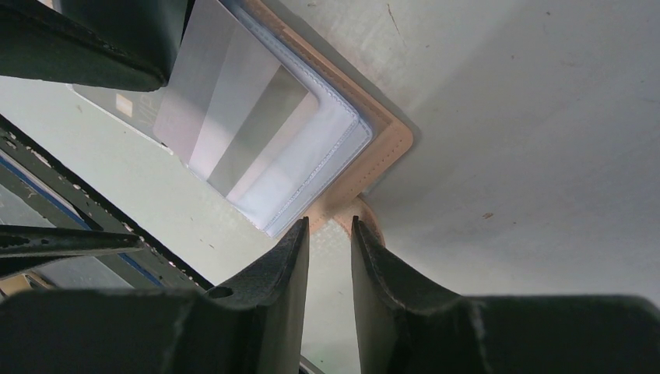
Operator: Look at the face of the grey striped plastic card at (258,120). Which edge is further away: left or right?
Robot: left
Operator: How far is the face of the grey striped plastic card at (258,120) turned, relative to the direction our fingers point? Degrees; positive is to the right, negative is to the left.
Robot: -23
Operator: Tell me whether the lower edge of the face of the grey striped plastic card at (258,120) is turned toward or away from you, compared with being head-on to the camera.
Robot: away
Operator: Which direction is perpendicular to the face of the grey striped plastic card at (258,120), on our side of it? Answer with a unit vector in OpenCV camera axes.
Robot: (-0.39, 0.59, -0.70)
